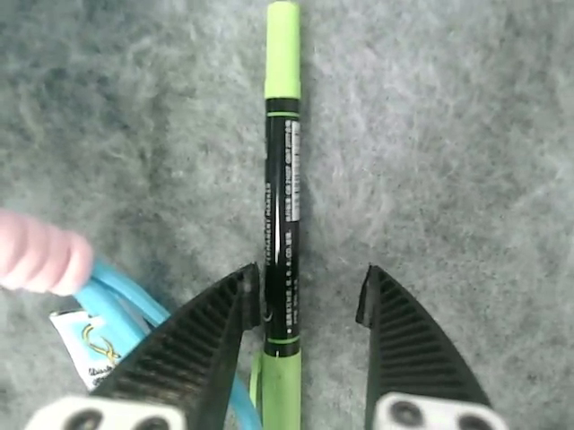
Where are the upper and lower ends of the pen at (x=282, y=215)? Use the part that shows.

(x=283, y=1) and (x=280, y=429)

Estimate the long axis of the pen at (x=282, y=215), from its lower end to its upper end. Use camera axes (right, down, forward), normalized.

x=0.01, y=-1.00, z=-0.04

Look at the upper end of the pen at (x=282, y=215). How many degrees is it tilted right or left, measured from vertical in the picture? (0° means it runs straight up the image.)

0 deg

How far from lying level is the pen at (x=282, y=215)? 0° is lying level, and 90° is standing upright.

2 deg

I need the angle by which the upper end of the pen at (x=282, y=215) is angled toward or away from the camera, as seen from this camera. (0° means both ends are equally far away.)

3 deg toward the camera

